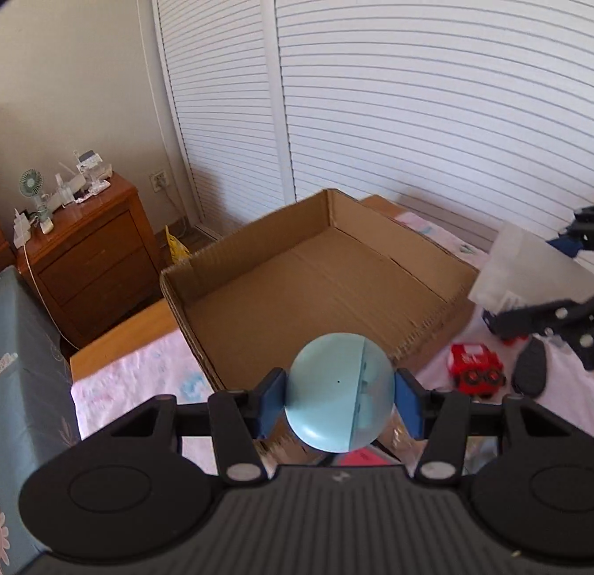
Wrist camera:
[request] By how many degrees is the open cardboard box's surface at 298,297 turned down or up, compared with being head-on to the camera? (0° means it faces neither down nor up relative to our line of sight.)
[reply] 46 degrees up
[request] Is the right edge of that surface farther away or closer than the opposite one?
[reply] Closer
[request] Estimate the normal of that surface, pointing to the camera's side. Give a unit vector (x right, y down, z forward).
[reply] (-0.17, -0.73, -0.67)
